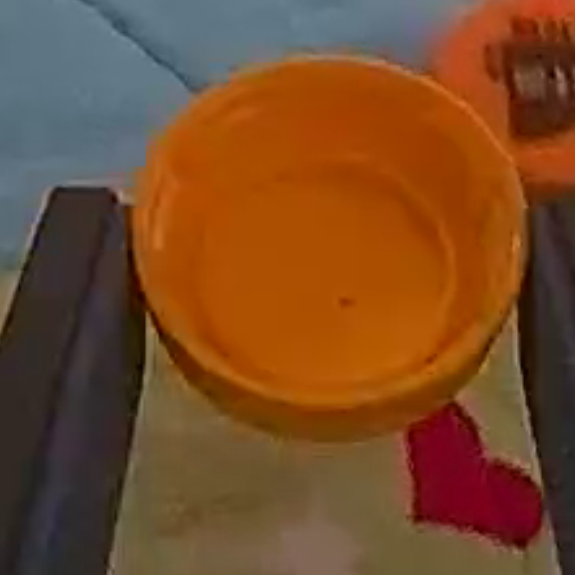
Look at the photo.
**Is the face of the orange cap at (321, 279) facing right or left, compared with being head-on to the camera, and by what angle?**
4 deg right

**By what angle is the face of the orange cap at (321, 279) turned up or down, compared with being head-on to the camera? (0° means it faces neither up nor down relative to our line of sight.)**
22 deg up

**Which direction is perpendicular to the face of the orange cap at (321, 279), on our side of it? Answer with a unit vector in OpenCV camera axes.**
x=0.05, y=-0.37, z=-0.93

